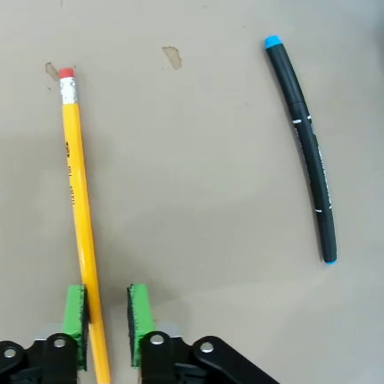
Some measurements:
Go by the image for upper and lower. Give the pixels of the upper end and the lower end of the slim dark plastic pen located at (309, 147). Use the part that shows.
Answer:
(270, 36) and (330, 264)
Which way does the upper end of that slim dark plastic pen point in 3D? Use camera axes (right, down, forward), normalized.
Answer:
x=-0.31, y=-0.93, z=-0.21
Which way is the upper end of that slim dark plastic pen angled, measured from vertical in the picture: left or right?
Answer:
Left.
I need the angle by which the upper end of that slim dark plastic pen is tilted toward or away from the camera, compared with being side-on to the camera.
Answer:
Toward the camera by 12°.
